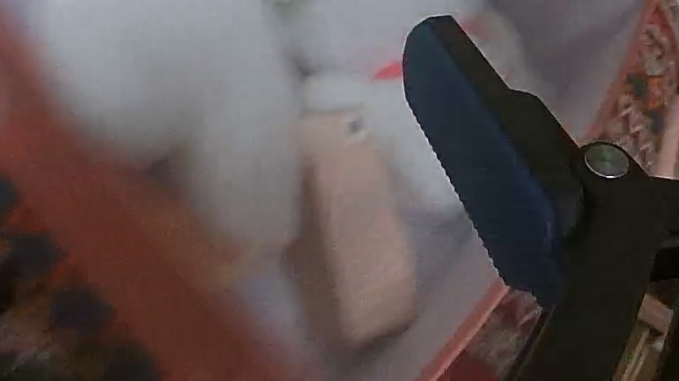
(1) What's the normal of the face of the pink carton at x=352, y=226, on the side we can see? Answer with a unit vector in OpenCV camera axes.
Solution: (0.40, -0.24, -0.88)
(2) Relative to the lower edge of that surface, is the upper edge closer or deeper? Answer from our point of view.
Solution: Deeper
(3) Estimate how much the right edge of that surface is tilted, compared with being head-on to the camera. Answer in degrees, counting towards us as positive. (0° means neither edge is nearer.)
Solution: -26
